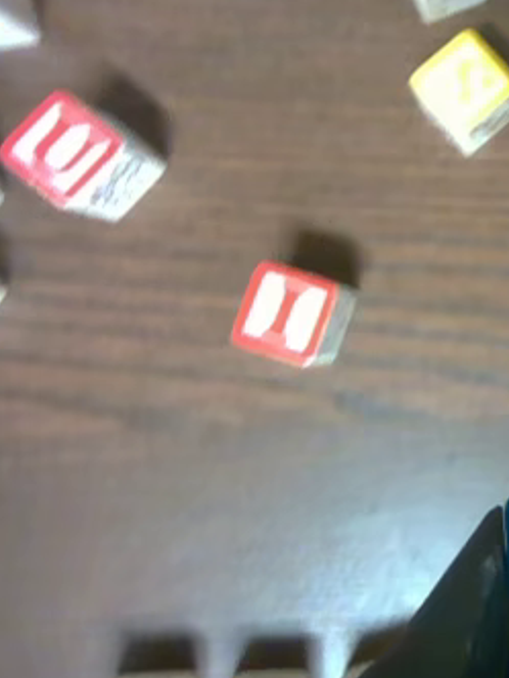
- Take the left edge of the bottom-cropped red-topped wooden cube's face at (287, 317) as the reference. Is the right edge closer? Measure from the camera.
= yep
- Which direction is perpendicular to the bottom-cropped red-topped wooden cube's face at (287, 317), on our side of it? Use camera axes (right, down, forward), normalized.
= (-0.36, 0.00, -0.93)
